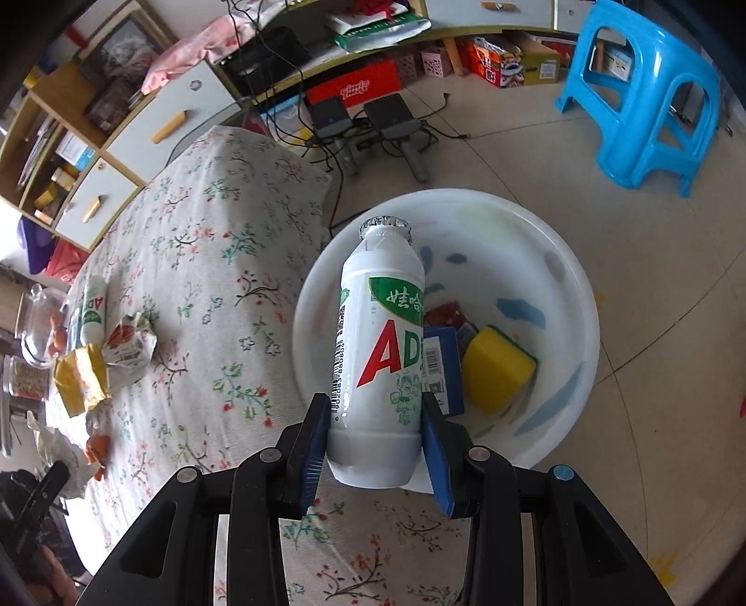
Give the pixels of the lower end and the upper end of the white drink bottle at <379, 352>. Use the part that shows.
<371, 488> and <387, 216>
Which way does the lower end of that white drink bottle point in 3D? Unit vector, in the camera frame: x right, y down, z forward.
x=-0.06, y=0.93, z=-0.37
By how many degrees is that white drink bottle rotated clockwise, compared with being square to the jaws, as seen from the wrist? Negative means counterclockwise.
4
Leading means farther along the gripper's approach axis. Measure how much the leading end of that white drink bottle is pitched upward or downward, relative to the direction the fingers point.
upward by 58°
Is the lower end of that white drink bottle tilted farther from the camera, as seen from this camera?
nope
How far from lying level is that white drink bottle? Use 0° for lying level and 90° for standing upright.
3°
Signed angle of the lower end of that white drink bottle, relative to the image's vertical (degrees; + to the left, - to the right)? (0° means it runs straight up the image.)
3
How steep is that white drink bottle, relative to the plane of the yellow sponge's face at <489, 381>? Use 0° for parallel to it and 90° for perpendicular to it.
37°
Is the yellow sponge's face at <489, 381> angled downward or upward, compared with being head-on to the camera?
downward
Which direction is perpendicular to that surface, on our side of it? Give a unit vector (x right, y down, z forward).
x=-0.71, y=0.35, z=-0.61
